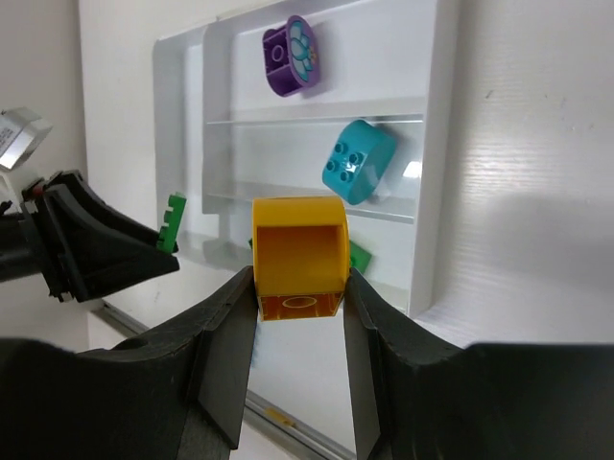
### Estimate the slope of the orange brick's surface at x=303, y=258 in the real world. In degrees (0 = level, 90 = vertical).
50°

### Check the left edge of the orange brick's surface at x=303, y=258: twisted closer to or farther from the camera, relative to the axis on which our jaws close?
closer

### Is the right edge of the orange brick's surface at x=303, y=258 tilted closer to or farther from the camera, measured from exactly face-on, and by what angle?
7° farther

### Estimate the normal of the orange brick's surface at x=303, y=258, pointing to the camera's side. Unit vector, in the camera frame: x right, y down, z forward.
(0.13, -0.09, -0.99)

